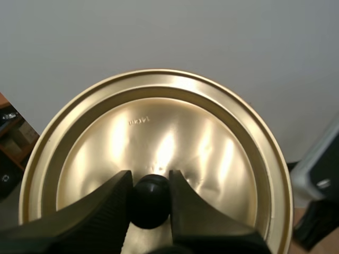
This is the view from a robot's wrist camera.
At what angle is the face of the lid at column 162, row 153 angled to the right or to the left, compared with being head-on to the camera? 5 degrees left
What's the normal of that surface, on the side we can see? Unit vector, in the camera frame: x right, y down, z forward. x=-0.06, y=-0.19, z=-0.98
